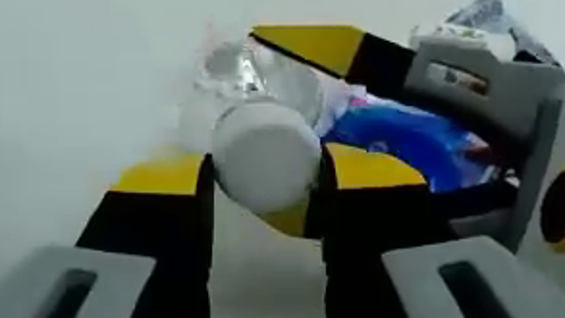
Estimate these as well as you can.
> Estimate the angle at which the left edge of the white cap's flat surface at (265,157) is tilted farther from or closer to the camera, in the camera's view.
5° farther from the camera
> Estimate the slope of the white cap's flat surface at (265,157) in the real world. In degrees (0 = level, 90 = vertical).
29°
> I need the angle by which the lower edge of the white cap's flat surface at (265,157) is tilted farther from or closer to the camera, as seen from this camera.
1° farther from the camera
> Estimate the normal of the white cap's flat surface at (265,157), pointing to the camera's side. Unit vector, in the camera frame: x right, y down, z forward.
x=-0.05, y=0.02, z=-1.00
